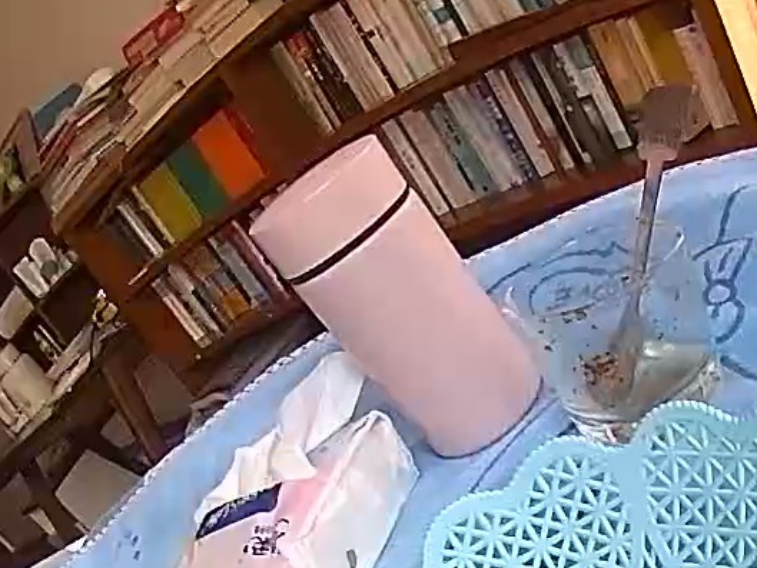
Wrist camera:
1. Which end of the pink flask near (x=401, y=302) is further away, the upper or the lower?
Lower.
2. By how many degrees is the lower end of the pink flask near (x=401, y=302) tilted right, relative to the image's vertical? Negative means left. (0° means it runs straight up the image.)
37
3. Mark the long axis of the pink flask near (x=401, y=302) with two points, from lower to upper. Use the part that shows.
(x=502, y=434) and (x=305, y=173)
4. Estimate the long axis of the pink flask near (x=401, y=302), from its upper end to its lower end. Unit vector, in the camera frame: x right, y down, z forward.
(0.58, 0.74, 0.33)
